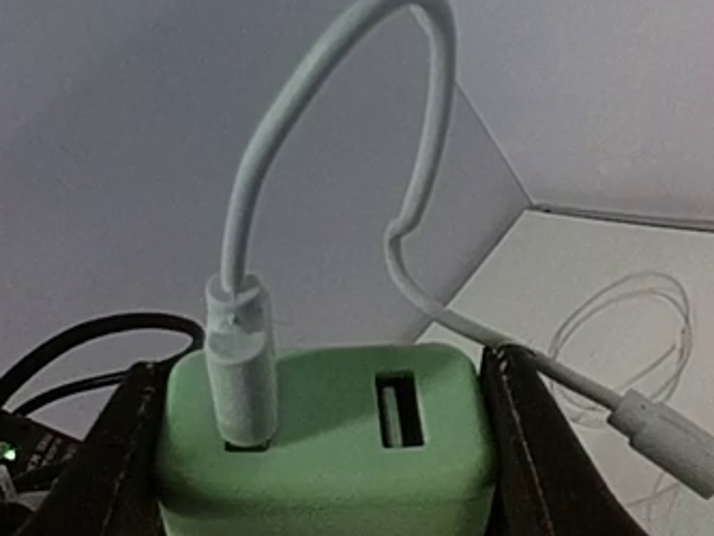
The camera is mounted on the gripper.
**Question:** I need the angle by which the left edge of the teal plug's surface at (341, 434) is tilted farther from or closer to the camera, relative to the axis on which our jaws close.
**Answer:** 0°.

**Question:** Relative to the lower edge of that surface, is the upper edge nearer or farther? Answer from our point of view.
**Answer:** Farther.

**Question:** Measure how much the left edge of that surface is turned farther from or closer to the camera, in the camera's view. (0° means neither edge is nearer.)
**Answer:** 1° closer to the camera.

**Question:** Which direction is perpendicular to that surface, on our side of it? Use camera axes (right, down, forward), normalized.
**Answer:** (0.02, -0.59, -0.81)

